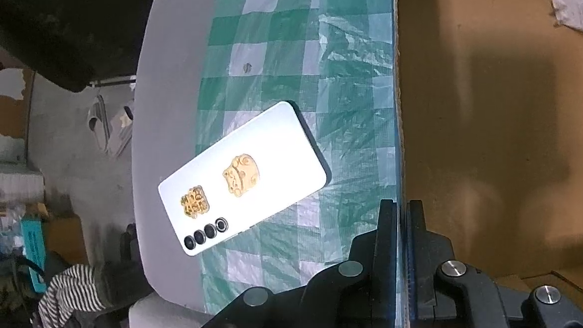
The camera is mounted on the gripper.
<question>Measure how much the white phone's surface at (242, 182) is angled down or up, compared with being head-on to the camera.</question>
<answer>3 degrees down</answer>
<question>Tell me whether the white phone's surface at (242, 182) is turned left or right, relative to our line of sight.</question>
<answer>Left</answer>
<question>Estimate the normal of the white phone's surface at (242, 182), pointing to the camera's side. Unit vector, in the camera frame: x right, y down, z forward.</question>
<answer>[-0.32, 0.00, -0.95]</answer>
